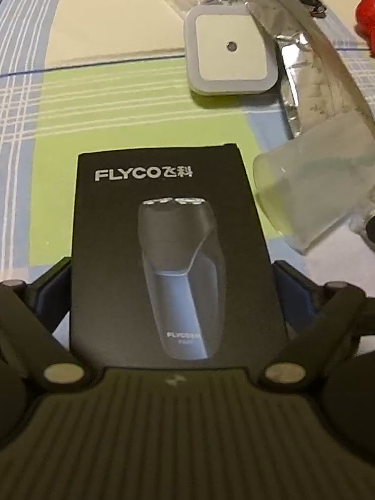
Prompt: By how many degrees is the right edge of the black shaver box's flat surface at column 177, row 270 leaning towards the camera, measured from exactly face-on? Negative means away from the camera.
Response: -1

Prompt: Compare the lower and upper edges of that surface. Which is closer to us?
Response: Lower

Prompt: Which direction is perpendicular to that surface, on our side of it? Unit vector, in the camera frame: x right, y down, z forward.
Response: (0.04, -0.45, -0.89)

